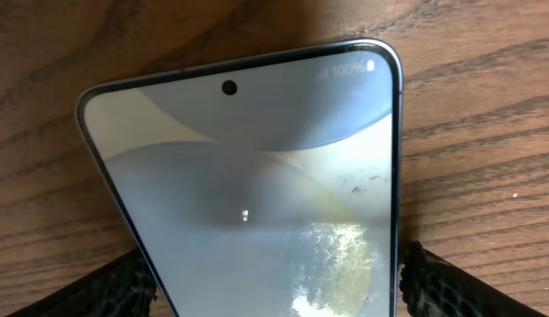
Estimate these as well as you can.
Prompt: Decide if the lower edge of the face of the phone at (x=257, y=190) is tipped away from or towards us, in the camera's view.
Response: away

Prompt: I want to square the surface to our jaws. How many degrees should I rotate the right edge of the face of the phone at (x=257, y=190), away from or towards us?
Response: 0 degrees

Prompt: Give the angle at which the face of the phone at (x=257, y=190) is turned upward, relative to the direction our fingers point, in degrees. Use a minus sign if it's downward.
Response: 3

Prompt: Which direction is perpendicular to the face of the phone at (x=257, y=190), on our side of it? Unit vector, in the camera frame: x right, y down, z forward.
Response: [-0.02, 0.39, -0.92]

